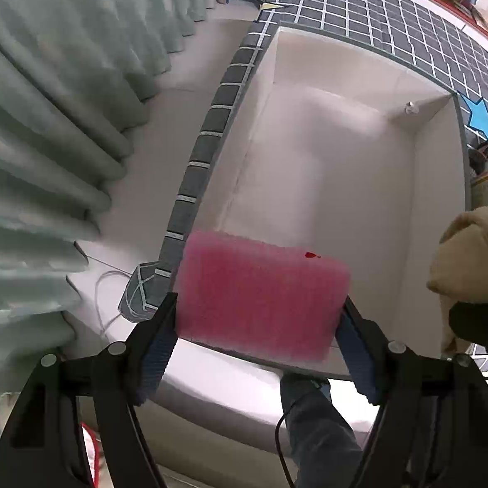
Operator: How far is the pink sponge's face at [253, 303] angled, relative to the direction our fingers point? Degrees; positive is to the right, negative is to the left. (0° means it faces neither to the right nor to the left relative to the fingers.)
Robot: 0
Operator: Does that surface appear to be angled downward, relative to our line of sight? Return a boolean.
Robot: true
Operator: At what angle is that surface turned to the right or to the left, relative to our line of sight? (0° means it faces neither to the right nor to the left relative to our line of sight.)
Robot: 0 deg
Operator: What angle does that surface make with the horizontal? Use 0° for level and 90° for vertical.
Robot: 15 deg
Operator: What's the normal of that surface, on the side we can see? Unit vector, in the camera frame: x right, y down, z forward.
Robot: [-0.04, 0.13, -0.99]
